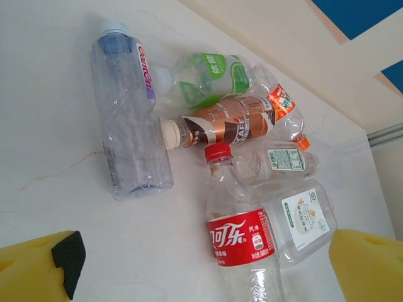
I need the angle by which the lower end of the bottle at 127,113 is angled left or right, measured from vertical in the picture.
right by 9 deg
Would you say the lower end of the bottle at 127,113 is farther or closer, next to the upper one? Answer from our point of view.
closer
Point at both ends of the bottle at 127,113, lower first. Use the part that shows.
140,195 and 112,21
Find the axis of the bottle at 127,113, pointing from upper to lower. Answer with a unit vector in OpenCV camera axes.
(0.21, 0.96, -0.18)
